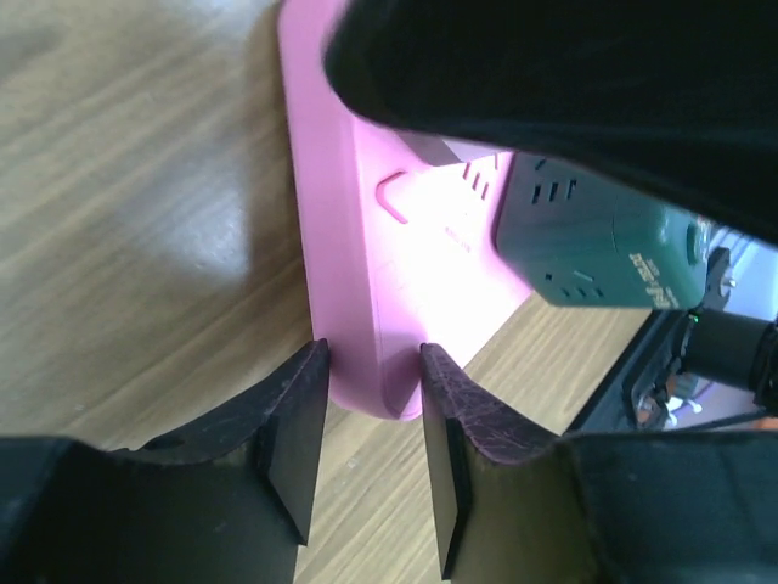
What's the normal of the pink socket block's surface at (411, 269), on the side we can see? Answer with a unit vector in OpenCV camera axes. x=0.71, y=0.04, z=-0.70
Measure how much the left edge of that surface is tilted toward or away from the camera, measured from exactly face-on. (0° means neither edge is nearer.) Toward by 48°.
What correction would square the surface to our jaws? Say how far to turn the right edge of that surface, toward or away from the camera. Turn it toward the camera by 46°.
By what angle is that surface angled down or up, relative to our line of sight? Down by 1°.
